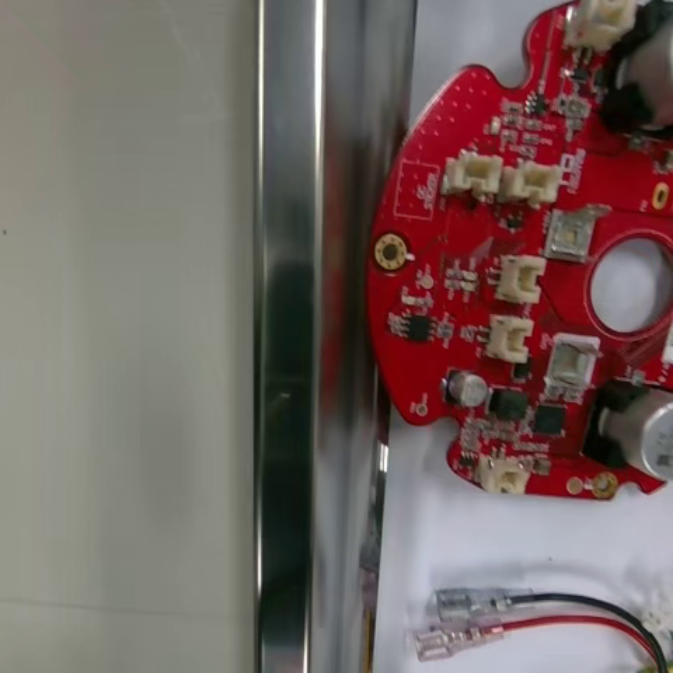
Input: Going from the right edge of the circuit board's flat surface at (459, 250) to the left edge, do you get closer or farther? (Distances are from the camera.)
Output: closer
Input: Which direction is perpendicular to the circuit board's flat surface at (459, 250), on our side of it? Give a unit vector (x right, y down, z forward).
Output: (0.09, 0.09, -0.99)
